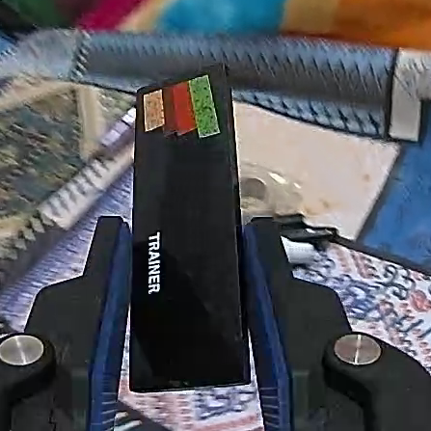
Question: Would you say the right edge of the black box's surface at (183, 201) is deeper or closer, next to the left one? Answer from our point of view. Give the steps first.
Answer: Normal (right, down, forward): x=-0.21, y=-0.44, z=-0.87
Result: Closer.

